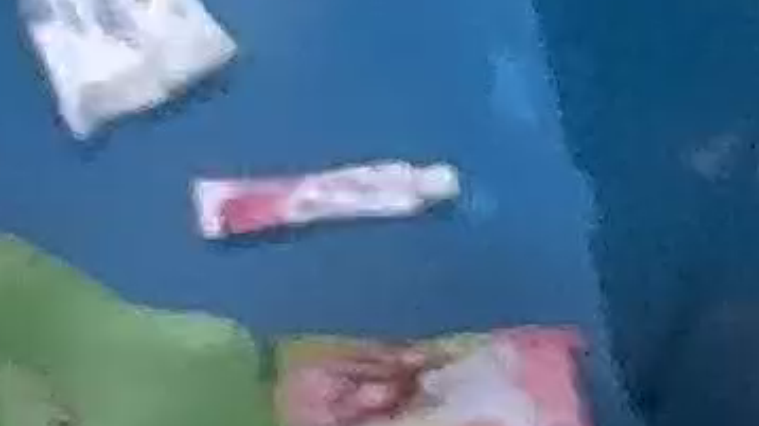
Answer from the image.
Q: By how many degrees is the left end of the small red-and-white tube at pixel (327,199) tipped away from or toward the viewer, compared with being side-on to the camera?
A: 2 degrees toward the viewer
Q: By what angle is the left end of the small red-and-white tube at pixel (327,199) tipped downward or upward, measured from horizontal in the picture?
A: 8 degrees downward
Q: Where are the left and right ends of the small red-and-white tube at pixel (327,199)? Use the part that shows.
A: (192,215) and (461,179)
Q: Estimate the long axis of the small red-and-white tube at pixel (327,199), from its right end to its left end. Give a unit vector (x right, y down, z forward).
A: [-0.98, 0.16, -0.08]
